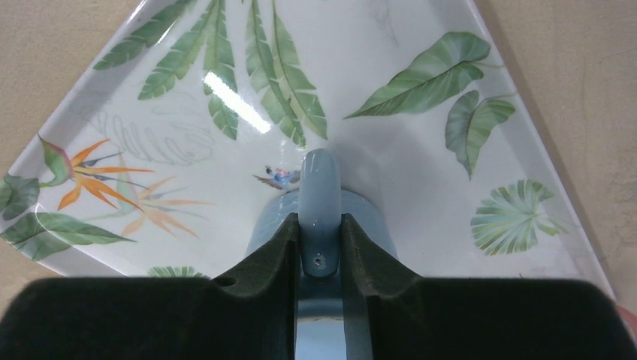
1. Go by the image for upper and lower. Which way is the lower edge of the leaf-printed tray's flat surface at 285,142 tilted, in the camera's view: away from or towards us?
Away
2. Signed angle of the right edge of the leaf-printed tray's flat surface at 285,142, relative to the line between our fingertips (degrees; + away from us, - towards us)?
0
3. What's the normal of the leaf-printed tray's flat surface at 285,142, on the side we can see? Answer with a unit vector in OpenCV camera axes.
[-0.01, 0.58, -0.82]
